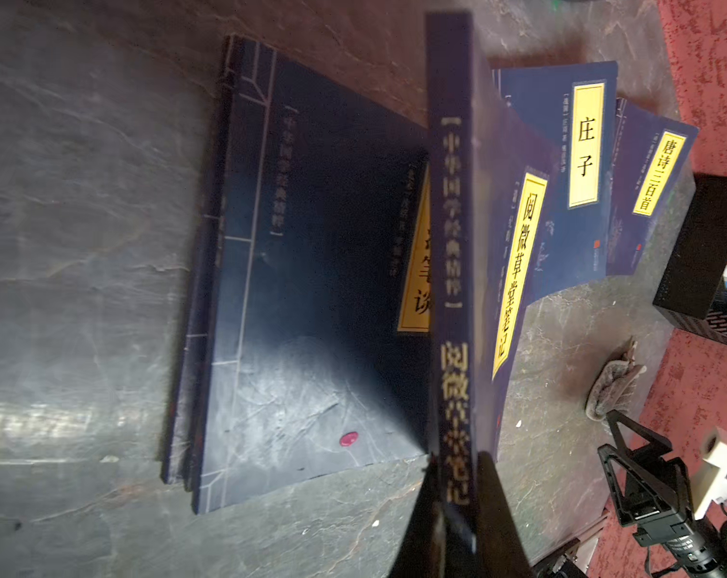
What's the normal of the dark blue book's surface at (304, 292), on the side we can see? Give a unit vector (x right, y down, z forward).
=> [0.42, 0.26, -0.87]
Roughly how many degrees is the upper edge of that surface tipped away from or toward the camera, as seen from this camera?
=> 16 degrees toward the camera.
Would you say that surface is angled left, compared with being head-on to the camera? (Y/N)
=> N
